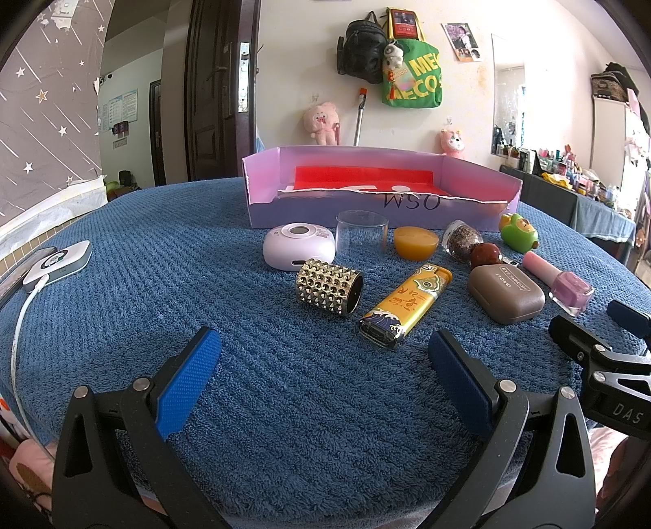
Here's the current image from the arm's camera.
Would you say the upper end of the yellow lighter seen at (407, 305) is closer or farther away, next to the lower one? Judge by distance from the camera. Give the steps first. Ends: upper (443, 265); lower (369, 343)
Axis, lower to upper (right, down, forward): [0.69, -0.37, 0.62]
Result: Farther away
